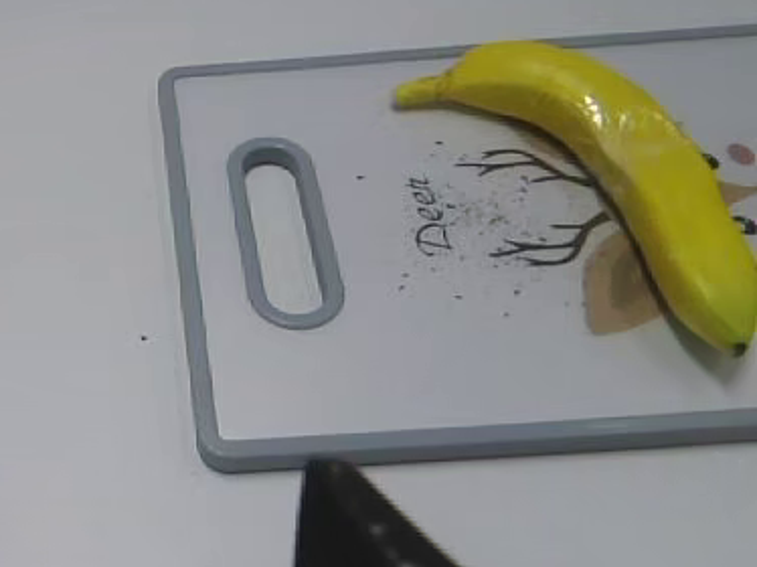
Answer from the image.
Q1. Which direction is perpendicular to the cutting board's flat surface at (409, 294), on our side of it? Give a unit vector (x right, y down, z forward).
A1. x=0.14, y=-0.62, z=-0.77

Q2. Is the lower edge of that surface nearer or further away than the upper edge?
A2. Nearer.

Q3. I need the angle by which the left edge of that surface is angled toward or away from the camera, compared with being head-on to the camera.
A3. Toward by 12 degrees.

